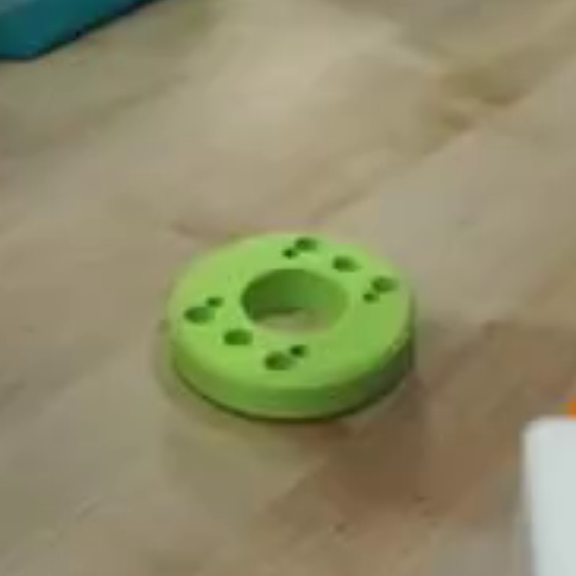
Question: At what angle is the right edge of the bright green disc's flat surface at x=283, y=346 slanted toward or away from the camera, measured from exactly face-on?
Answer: 1 degree toward

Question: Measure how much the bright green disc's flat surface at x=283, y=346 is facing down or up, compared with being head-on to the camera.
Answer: 49 degrees up

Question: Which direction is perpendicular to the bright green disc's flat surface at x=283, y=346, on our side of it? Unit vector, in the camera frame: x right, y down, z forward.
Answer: (0.00, -0.78, -0.62)

